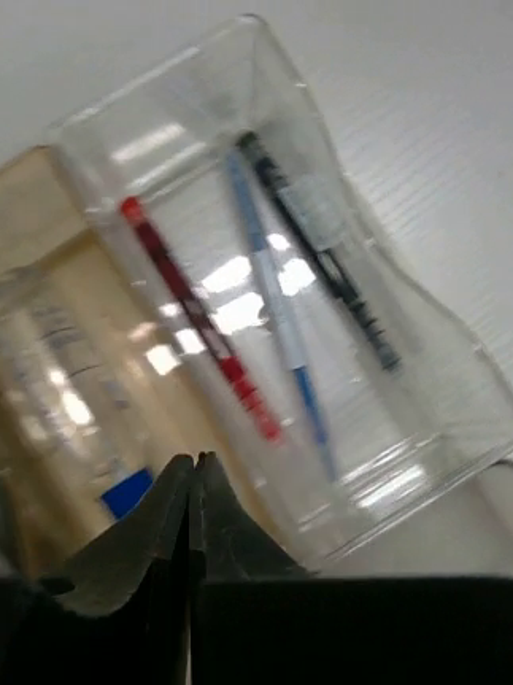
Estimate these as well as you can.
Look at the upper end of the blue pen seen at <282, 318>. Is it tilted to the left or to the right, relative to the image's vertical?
To the left

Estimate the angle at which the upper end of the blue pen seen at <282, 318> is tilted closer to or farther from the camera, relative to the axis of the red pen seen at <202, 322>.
0°

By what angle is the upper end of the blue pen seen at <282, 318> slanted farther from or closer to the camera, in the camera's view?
9° farther from the camera

